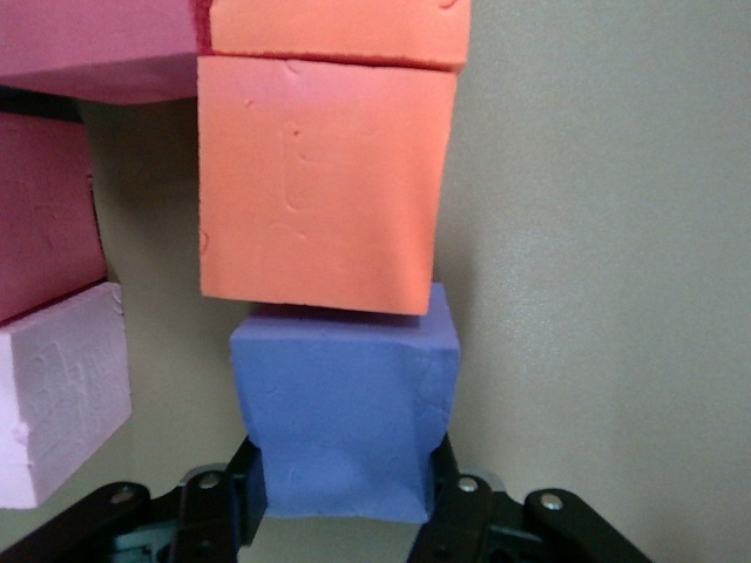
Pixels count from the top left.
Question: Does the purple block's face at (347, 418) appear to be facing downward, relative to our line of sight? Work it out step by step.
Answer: Normal (right, down, forward): (-0.04, 0.31, -0.95)
Result: Yes

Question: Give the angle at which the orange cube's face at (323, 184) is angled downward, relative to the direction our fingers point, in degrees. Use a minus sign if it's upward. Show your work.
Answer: Normal (right, down, forward): (-0.05, 0.24, -0.97)
Fingers: (0.01, -0.08, 1.00)
Result: 9

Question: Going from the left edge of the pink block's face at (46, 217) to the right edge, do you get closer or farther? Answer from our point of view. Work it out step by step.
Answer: Normal (right, down, forward): (1.00, 0.01, 0.01)
Result: Farther

